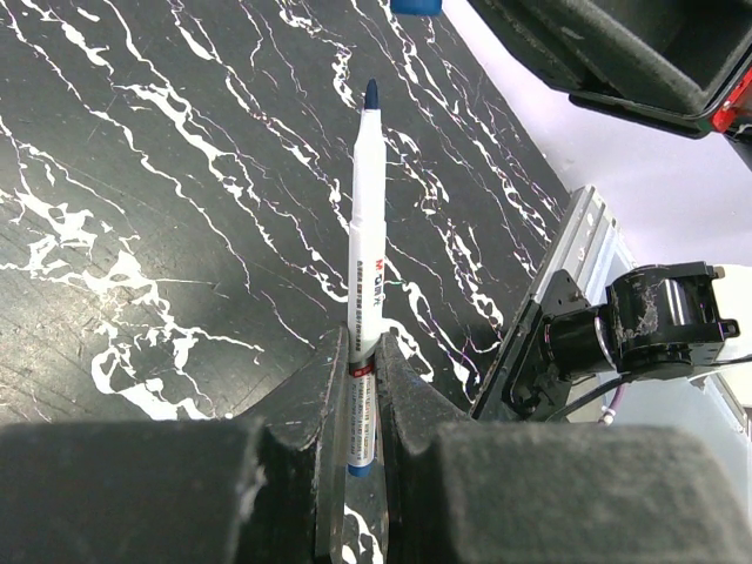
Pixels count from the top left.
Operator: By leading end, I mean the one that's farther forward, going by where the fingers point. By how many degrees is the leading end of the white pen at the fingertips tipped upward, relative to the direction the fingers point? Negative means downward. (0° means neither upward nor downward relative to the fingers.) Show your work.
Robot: Ends: upper (372,79); lower (359,475)
Axis, lower to upper (right, down, forward): (0.04, -0.90, -0.44)
Fingers: (0.00, -0.76, 0.65)
Result: 67
